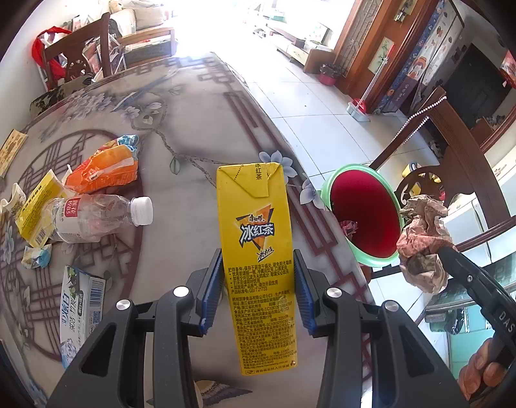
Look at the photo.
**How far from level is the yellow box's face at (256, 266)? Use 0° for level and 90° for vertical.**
18°

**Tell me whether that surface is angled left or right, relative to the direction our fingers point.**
right

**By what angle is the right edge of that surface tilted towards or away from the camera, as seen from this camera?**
away by 11°

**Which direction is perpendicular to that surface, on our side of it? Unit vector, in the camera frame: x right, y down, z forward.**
x=0.19, y=-0.13, z=-0.97

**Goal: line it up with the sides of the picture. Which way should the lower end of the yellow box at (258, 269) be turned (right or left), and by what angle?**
turn it left by 6°

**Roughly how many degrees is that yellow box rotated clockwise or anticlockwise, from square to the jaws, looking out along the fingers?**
anticlockwise by 6°

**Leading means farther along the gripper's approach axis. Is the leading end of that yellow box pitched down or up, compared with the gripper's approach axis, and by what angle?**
up by 68°

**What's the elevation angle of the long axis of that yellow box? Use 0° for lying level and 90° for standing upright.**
18°

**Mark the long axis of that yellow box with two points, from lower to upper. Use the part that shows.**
(270, 373) and (248, 163)

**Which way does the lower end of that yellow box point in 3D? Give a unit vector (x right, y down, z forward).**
x=0.10, y=0.99, z=-0.12

